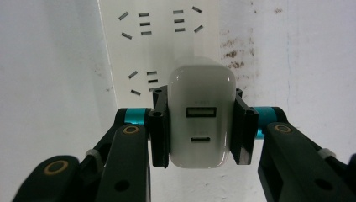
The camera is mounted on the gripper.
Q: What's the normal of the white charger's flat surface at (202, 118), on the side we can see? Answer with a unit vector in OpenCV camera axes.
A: x=0.02, y=0.25, z=-0.97
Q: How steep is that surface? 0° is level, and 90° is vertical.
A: 7°
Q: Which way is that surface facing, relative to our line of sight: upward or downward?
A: Downward
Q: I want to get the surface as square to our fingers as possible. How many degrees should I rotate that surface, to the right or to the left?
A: Turn it 1° to the left
